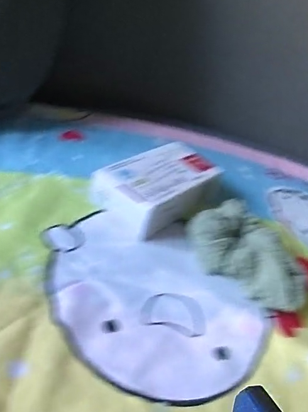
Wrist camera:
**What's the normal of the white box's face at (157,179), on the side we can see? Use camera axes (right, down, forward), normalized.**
x=0.28, y=-0.78, z=-0.56

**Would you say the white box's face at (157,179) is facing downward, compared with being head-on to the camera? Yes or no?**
no

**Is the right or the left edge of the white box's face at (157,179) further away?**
right

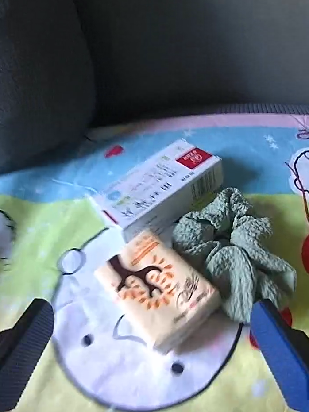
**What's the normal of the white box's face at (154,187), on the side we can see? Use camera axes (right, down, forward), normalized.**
x=-0.21, y=-0.67, z=-0.71

